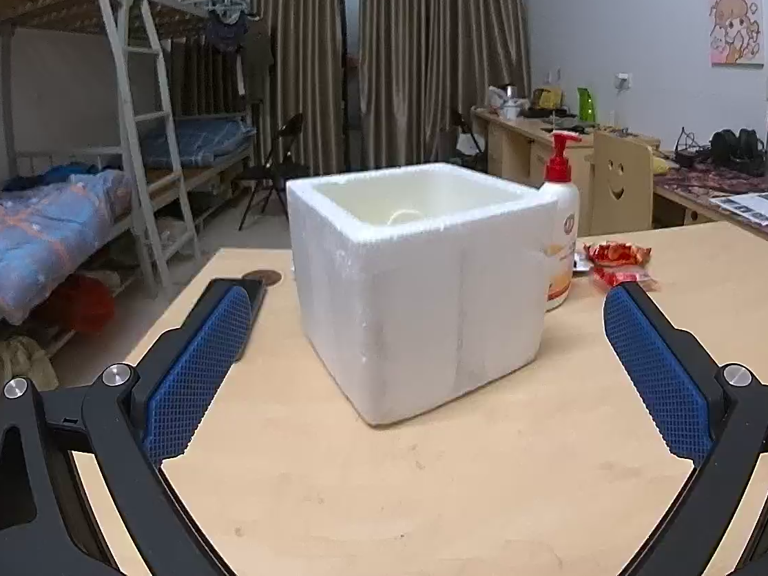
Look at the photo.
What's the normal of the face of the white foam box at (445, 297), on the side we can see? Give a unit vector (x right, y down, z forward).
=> [0.46, 0.40, -0.79]
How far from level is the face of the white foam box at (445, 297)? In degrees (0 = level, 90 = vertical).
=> 89°.
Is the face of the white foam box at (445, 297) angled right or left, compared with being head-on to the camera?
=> Right.
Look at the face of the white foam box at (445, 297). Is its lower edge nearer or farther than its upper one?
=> Farther.
